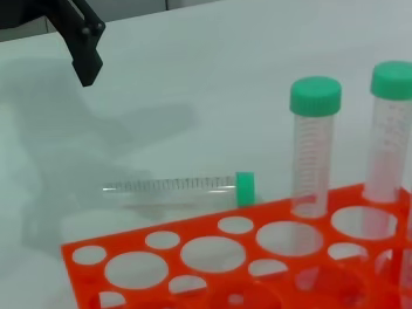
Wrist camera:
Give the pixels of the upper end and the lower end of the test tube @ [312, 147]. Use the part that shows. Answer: [315, 76] and [310, 217]
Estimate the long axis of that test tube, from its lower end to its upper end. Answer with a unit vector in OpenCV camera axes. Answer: (-0.06, -0.81, -0.58)
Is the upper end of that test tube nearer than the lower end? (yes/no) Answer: yes
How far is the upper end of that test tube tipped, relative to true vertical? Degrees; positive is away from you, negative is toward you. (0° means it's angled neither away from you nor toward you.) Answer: -6
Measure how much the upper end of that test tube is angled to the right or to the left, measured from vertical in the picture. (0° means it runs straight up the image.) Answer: right by 2°
